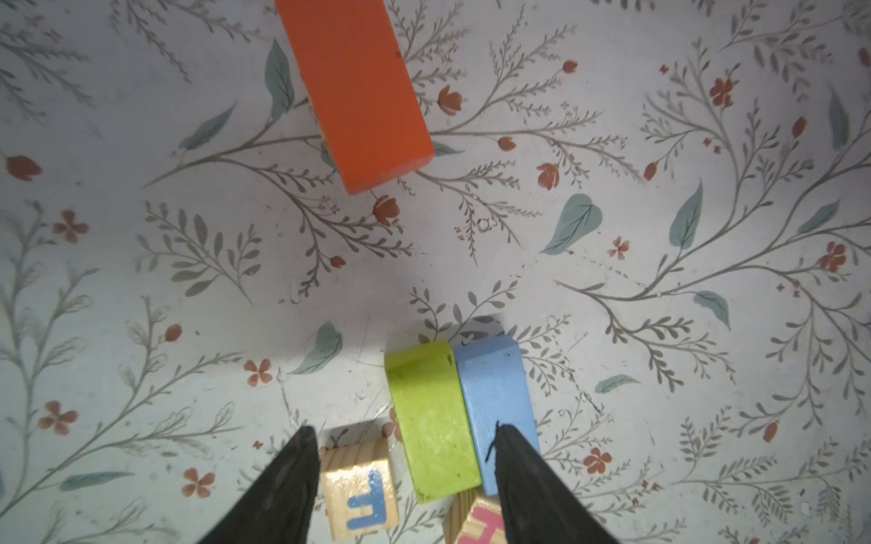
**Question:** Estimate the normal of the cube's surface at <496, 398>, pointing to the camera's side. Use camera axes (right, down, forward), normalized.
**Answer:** (0.14, 0.12, -0.98)

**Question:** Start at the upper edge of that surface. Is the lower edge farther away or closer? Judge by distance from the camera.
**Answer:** farther away

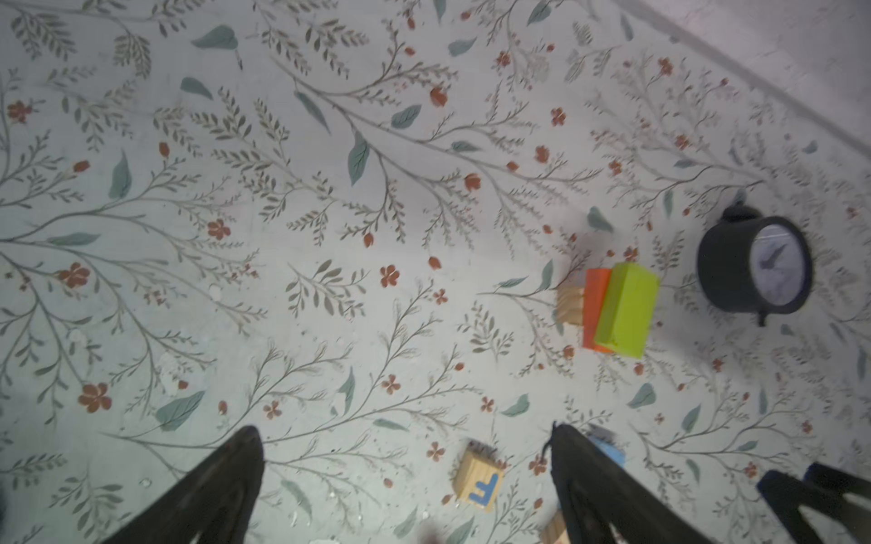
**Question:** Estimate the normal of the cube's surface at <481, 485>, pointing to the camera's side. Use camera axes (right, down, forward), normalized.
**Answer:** (0.29, -0.07, -0.96)

